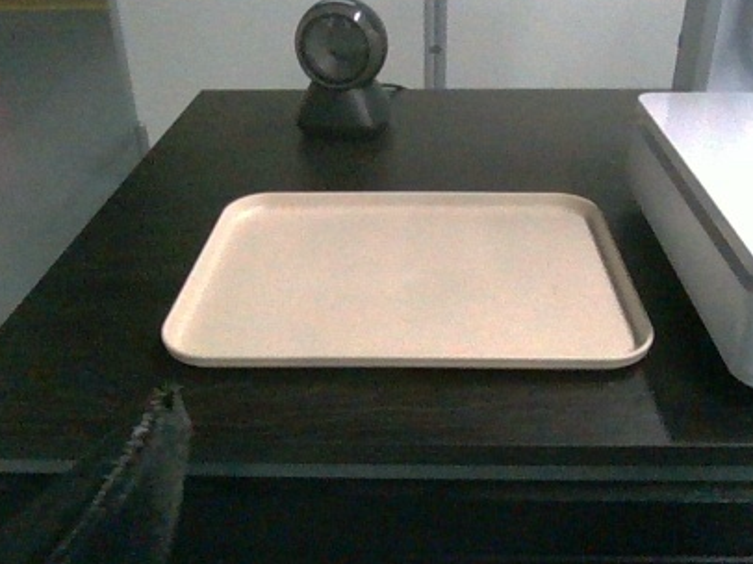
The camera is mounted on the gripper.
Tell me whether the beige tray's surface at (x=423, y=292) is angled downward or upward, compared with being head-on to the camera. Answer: Up
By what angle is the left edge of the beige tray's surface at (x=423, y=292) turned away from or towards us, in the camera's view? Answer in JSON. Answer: {"direction": "away", "degrees": 2}
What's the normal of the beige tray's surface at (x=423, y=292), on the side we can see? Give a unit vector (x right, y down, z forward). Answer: [-0.05, -0.84, -0.53]
